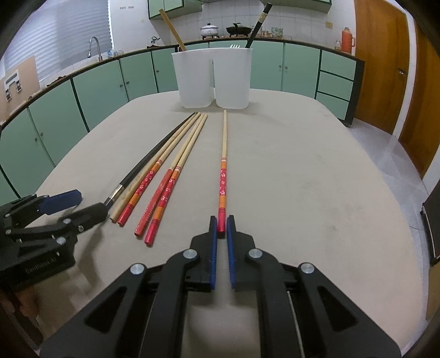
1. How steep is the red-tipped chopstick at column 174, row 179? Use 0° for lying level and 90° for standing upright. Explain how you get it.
Ends: lower column 146, row 245; upper column 207, row 114
Axis, upper to lower (right, down, forward): [-0.14, 0.69, -0.71]
Up: [-0.05, -0.71, -0.70]
Result: 1°
